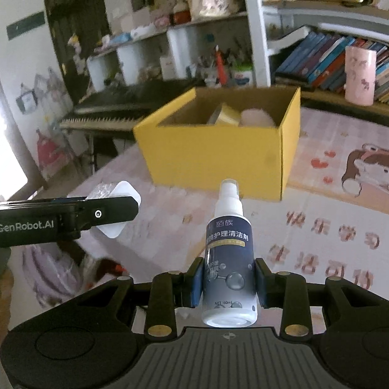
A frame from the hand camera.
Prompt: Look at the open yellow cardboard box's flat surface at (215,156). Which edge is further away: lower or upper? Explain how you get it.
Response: Normal (right, down, forward): (-0.44, 0.65, -0.62)
Result: lower

